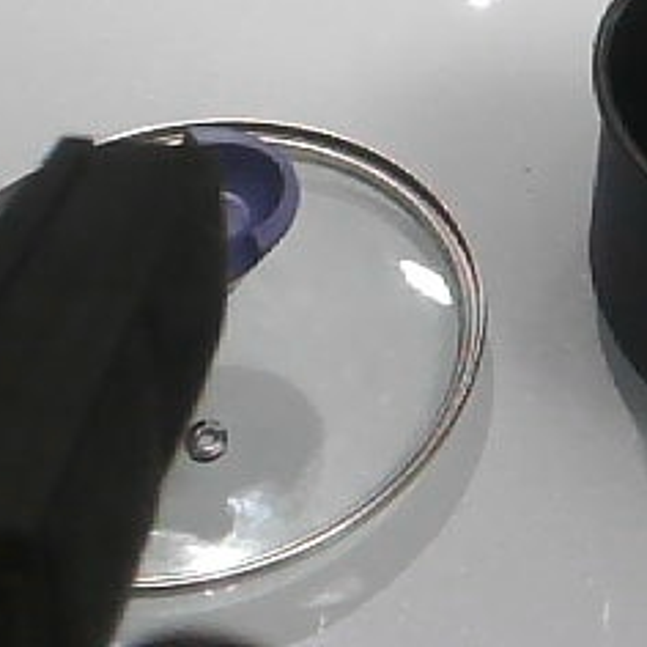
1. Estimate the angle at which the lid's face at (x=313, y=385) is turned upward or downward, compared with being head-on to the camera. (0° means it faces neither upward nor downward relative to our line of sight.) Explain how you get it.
Normal (right, down, forward): (-0.03, -0.65, -0.76)
Result: Up by 38 degrees
